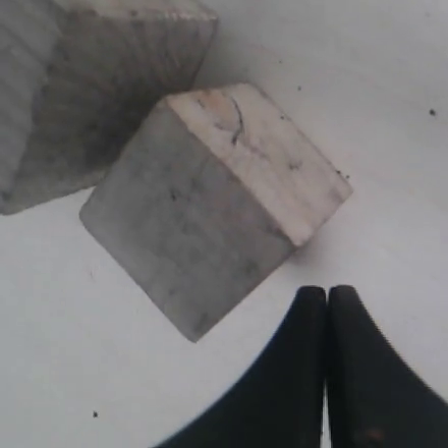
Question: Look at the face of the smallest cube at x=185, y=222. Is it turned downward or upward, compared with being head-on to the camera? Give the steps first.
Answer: Normal (right, down, forward): x=-0.49, y=0.34, z=-0.80
Result: down

